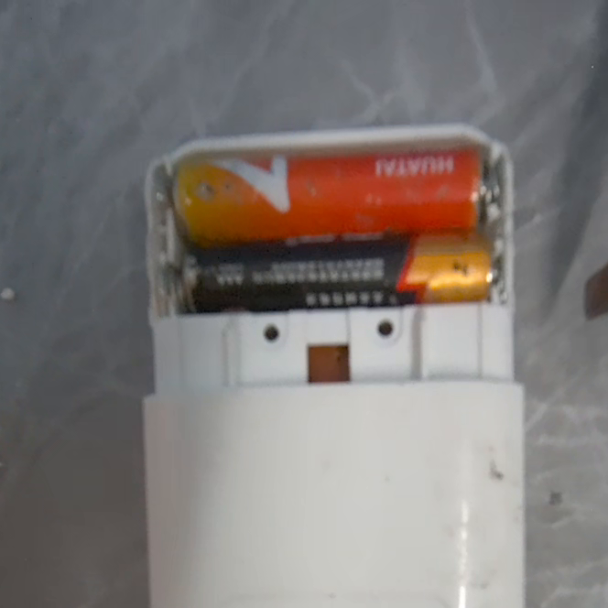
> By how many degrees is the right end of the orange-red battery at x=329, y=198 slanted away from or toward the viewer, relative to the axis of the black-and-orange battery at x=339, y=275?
1° away
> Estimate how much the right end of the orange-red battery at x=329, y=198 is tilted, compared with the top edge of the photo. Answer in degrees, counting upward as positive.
2
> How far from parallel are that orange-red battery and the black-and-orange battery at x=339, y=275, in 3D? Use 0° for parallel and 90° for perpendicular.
2°
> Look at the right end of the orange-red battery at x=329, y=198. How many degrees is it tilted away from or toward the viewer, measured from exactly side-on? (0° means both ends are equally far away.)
3° toward
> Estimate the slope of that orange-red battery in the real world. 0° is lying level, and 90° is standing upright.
11°
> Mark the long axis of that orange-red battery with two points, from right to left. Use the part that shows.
x=482, y=193 and x=176, y=202
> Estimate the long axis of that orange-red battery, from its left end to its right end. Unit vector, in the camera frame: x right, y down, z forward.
x=0.99, y=-0.03, z=-0.10
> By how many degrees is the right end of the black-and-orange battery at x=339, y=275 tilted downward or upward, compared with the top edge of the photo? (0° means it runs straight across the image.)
3° up
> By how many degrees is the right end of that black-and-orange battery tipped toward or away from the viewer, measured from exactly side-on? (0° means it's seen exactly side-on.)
4° toward
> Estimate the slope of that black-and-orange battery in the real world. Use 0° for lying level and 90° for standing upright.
9°
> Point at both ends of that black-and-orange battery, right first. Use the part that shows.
x=494, y=268 and x=185, y=282
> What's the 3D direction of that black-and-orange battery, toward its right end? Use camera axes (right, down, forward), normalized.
x=0.99, y=-0.05, z=-0.13
